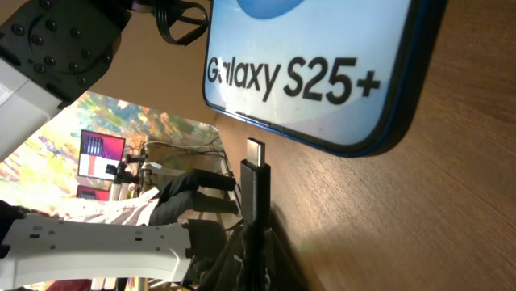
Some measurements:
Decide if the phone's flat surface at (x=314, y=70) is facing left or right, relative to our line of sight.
left

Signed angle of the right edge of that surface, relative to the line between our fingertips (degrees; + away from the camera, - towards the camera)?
-52

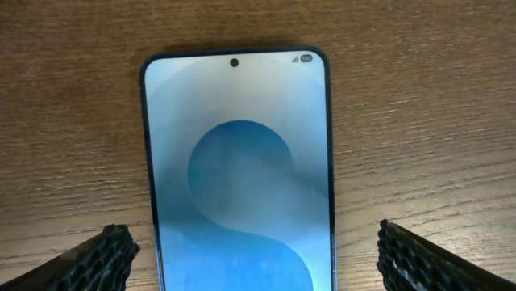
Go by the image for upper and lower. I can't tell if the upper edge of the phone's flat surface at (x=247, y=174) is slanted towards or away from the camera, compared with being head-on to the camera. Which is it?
towards the camera

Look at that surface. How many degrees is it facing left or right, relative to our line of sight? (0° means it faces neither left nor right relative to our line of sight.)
0°

